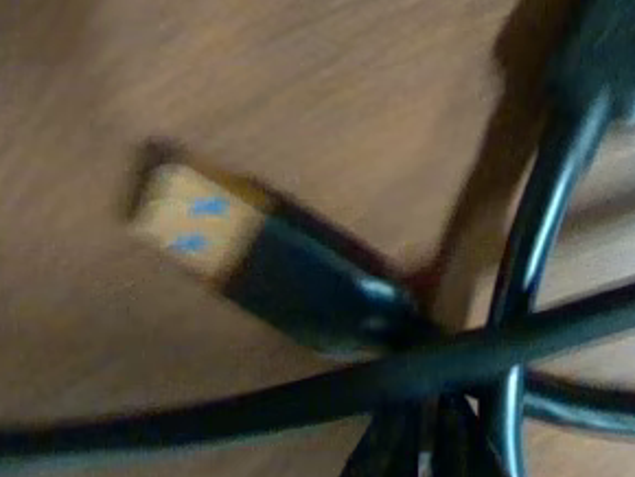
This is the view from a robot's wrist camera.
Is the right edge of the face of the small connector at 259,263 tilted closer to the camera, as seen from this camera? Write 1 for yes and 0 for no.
1
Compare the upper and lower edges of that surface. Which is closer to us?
Upper.
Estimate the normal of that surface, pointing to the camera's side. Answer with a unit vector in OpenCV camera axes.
(-0.22, 0.11, -0.97)
